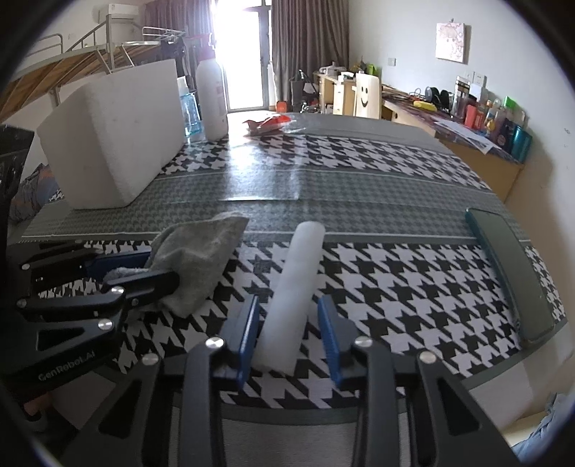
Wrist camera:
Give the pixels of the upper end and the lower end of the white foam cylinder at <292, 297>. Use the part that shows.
<312, 221> and <270, 372>

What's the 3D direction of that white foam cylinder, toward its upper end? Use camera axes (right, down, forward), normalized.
x=0.25, y=-0.69, z=0.68

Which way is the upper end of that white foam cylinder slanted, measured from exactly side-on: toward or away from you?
away

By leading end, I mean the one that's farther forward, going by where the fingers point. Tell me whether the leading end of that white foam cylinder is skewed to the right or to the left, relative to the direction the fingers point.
right

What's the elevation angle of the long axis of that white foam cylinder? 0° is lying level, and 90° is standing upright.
1°

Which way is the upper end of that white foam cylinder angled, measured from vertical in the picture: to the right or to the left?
right

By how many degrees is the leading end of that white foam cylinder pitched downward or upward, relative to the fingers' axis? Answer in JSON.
{"direction": "up", "degrees": 34}

